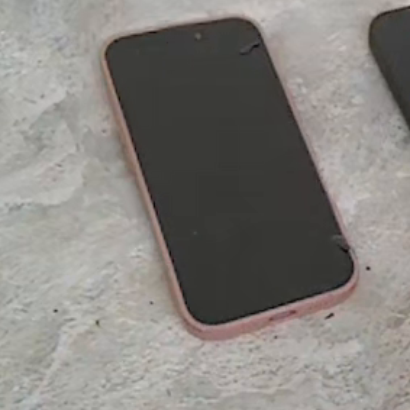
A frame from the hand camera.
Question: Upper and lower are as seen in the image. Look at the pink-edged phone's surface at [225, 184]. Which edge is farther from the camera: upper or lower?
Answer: upper

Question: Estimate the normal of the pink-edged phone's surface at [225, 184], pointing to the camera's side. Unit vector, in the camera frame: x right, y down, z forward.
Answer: (-0.03, -0.56, -0.83)

